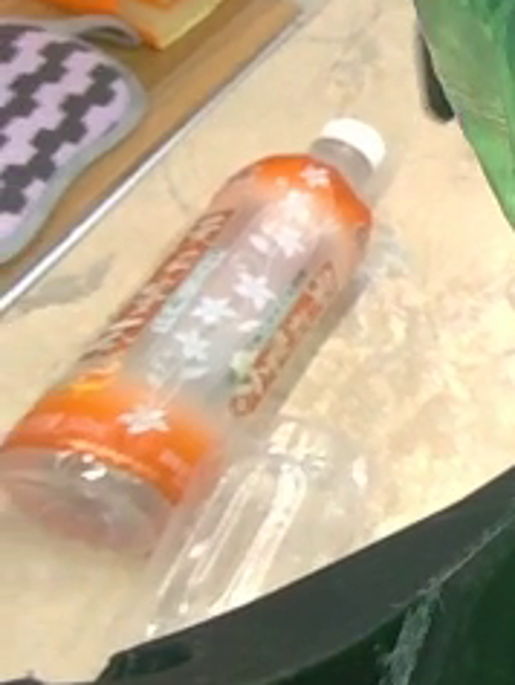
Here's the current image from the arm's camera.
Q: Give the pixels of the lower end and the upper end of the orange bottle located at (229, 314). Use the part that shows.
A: (64, 528) and (372, 127)
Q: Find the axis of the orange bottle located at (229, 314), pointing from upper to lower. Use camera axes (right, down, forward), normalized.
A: (-0.44, 0.71, -0.54)
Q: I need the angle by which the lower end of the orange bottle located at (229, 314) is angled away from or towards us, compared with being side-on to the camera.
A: towards us by 35 degrees
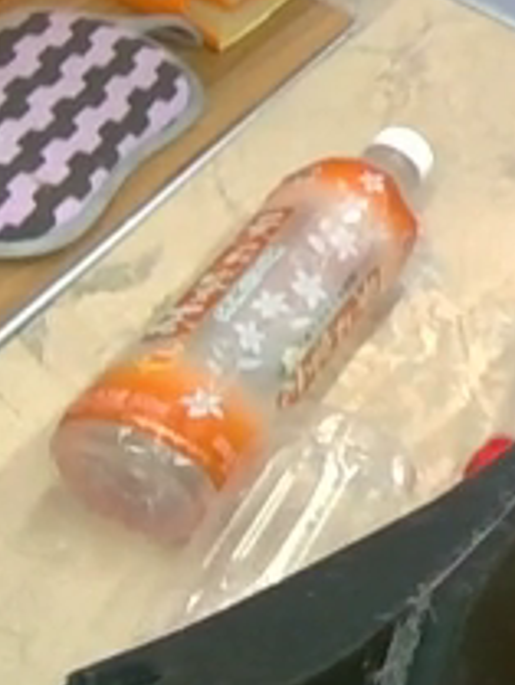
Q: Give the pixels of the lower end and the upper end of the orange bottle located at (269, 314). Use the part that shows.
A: (98, 510) and (422, 138)
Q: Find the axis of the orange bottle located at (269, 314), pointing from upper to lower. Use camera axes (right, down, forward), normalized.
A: (-0.49, 0.65, -0.58)
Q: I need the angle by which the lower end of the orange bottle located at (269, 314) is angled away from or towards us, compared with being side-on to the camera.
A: towards us by 38 degrees
